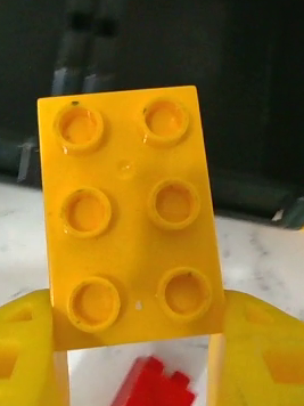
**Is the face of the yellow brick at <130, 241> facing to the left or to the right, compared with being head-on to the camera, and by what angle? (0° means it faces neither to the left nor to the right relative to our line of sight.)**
1 deg right

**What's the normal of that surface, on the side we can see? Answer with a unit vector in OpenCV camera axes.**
(0.06, -0.13, -0.99)

